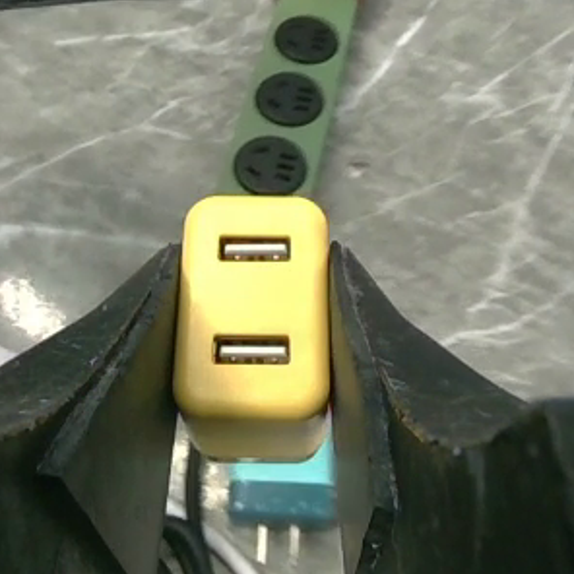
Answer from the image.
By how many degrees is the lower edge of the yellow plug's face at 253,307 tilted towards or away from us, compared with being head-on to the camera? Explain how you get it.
Normal (right, down, forward): (-0.01, -0.33, -0.94)
Result: Towards us by 18°
